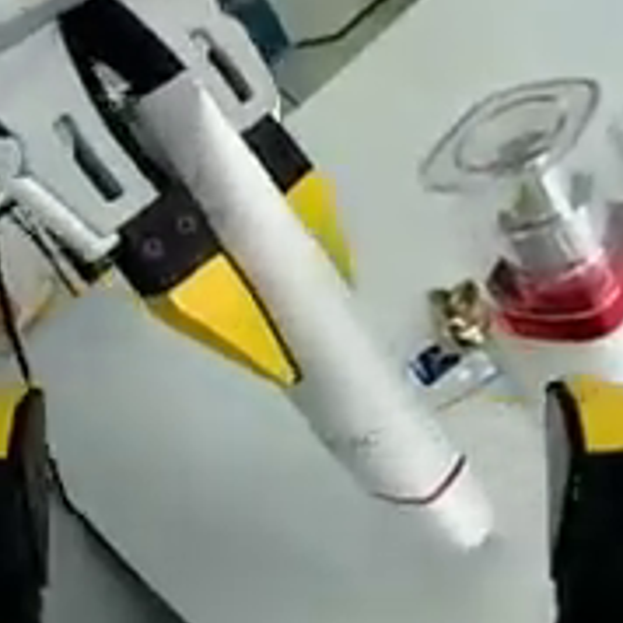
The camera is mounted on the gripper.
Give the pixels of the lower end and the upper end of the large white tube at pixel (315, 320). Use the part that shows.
(464, 553) and (174, 78)
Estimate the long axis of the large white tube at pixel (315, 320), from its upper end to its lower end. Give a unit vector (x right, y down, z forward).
(0.49, 0.82, 0.29)
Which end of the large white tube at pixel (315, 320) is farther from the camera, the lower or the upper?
Lower.
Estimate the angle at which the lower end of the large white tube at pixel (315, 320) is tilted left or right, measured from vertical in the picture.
Right by 31°.
